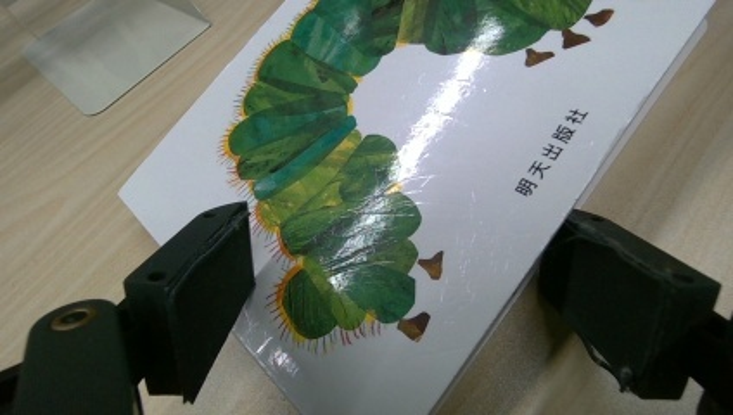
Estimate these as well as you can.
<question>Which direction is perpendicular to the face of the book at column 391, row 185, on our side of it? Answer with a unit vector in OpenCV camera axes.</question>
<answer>[-0.31, -0.36, -0.88]</answer>
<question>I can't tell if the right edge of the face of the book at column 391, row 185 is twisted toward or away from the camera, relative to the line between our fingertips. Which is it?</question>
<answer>Toward.</answer>
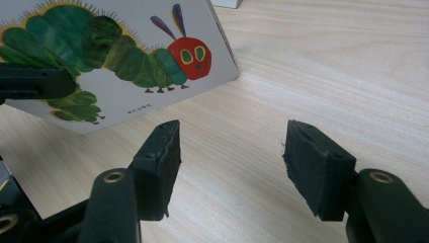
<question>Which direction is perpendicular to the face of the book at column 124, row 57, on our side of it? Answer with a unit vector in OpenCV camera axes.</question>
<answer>[0.15, 0.85, -0.50]</answer>
